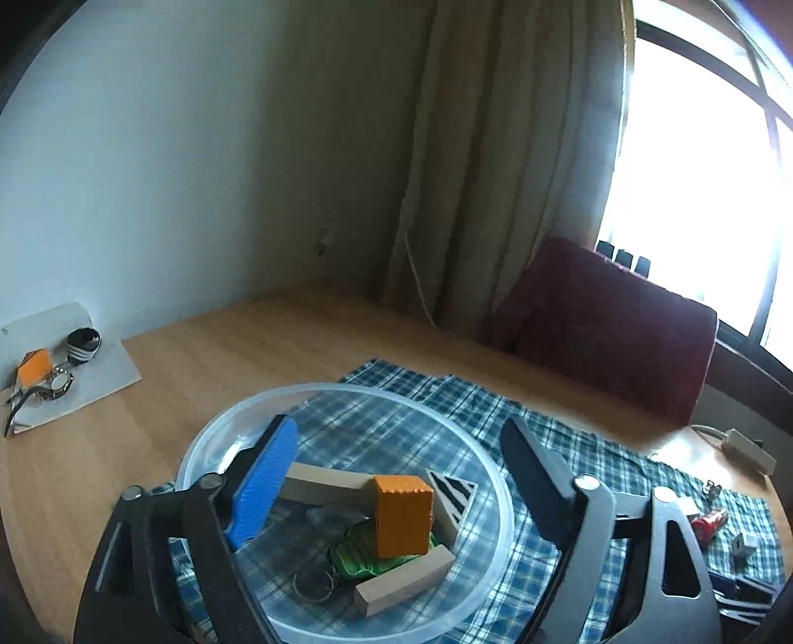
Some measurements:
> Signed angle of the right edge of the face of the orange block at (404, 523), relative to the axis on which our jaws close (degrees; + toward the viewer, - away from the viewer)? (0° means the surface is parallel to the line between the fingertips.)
-9
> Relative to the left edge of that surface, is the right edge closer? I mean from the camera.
no
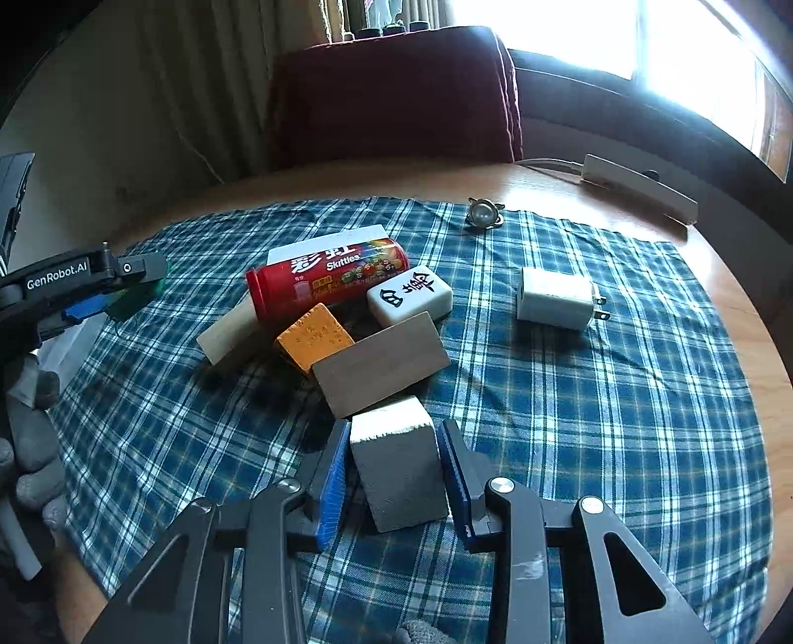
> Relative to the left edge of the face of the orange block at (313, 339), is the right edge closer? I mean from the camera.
no
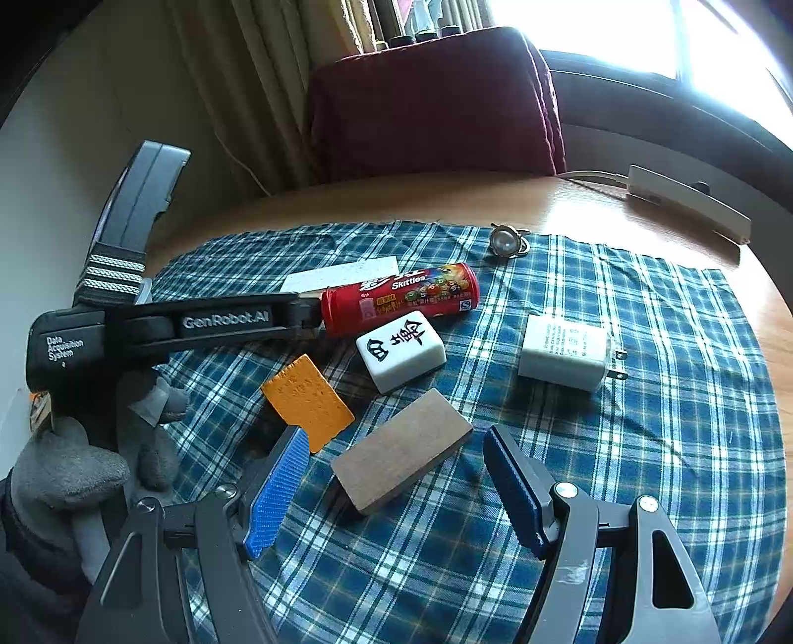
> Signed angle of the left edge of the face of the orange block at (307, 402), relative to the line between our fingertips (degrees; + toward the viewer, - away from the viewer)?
18
